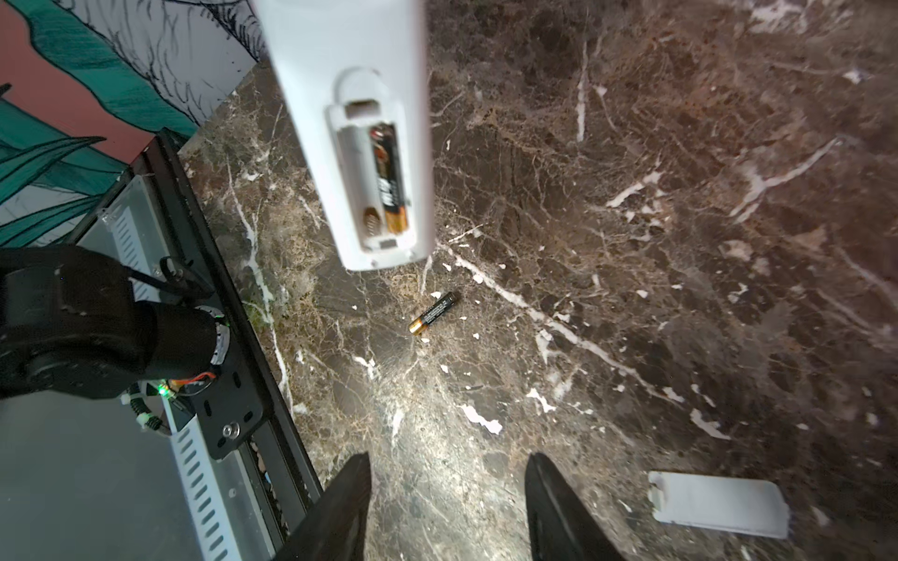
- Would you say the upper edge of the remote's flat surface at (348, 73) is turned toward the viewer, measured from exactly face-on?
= Yes
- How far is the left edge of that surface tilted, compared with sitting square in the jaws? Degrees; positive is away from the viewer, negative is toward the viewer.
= -14
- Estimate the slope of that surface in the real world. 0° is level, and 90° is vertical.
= 69 degrees
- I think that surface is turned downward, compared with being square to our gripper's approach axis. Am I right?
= Yes
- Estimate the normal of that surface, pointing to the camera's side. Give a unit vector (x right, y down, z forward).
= [0.26, 0.70, -0.66]
